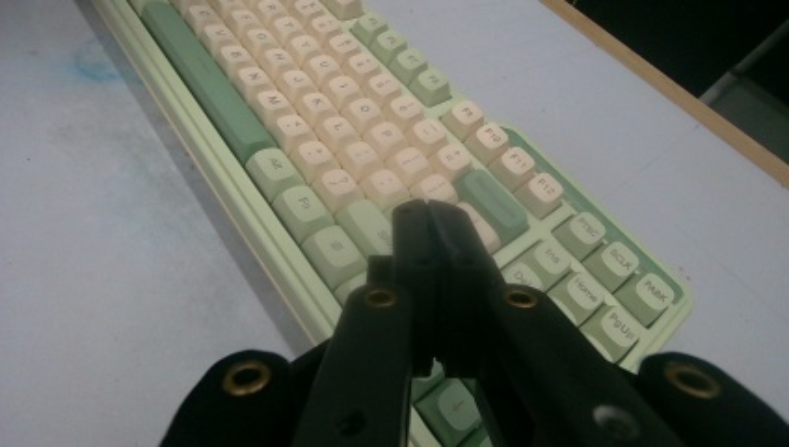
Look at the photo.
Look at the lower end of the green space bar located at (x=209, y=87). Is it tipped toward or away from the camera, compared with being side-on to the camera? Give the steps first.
Ends: lower (x=259, y=156); upper (x=149, y=3)
Axis, upper to lower (right, down, forward): [0.60, 0.73, -0.33]
Result: Toward

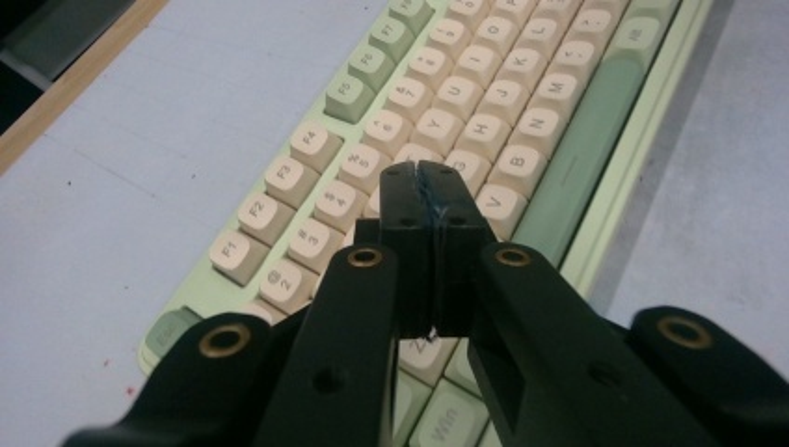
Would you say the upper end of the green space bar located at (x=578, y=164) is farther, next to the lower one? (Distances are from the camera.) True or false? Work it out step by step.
Ends: upper (x=629, y=58); lower (x=533, y=255)
Axis, lower to upper (right, down, forward): [0.50, -0.82, 0.26]
Result: True

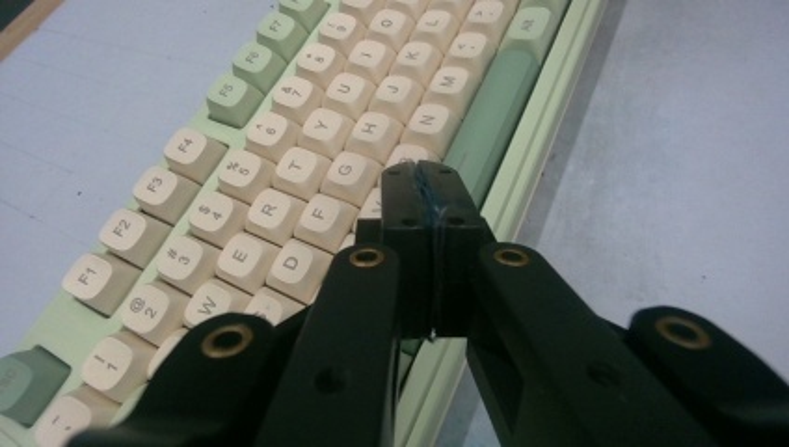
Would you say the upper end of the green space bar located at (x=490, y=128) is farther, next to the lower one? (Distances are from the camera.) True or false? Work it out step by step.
Ends: upper (x=521, y=50); lower (x=461, y=198)
Axis, lower to upper (right, down, forward): [0.40, -0.86, 0.33]
Result: True

